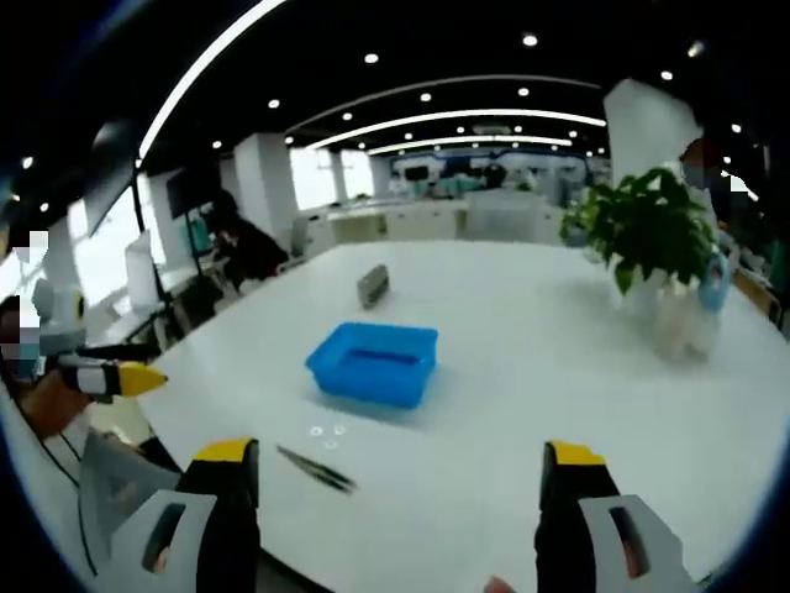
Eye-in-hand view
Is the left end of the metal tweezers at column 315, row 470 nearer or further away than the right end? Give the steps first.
Ends: left column 276, row 447; right column 355, row 489
Axis, right to left (right, down, forward): x=-0.89, y=-0.07, z=0.44
Result: Further away
